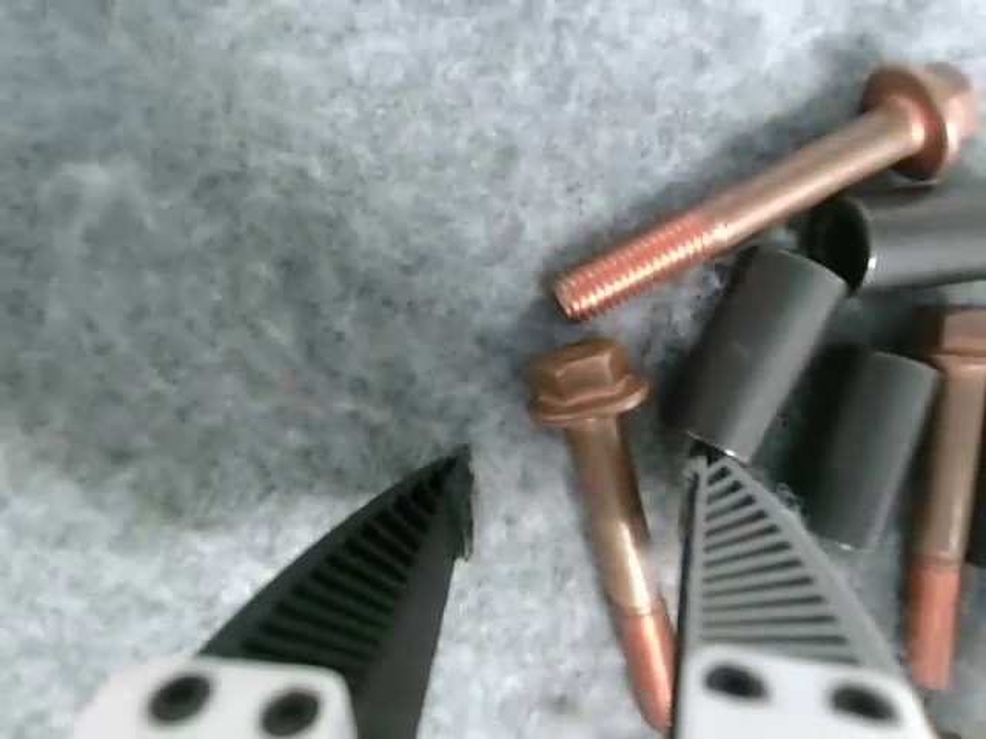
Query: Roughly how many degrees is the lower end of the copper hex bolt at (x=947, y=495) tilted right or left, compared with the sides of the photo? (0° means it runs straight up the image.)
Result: 7° left
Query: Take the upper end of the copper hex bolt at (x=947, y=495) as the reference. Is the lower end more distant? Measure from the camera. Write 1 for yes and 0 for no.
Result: 1
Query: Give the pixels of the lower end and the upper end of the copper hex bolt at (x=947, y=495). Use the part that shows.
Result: (x=922, y=686) and (x=969, y=309)
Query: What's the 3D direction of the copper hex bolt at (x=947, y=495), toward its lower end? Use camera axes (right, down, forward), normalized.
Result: x=0.01, y=0.98, z=0.18
